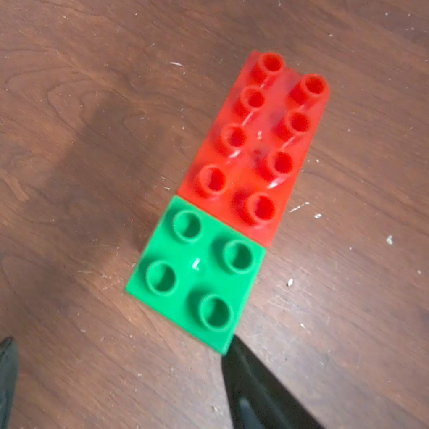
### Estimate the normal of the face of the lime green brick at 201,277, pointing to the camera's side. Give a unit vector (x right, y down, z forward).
x=0.29, y=-0.23, z=-0.93

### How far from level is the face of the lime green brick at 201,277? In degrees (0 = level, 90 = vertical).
1°

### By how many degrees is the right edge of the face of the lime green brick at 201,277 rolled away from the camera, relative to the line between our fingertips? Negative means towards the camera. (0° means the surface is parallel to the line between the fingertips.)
0

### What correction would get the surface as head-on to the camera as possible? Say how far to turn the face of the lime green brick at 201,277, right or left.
turn it 14° left

